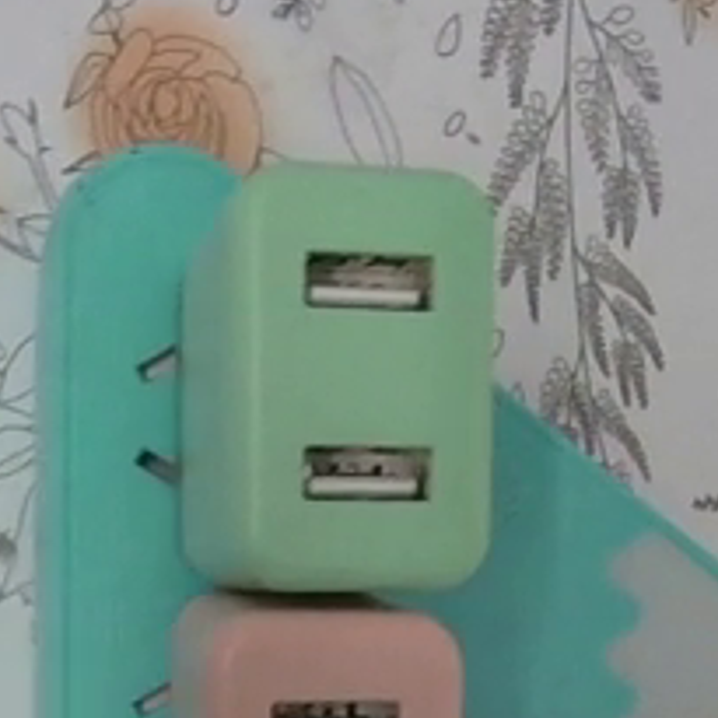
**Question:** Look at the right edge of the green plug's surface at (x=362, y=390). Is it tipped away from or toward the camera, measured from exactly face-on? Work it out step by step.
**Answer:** Normal (right, down, forward): (0.27, -0.12, -0.95)
Result: away

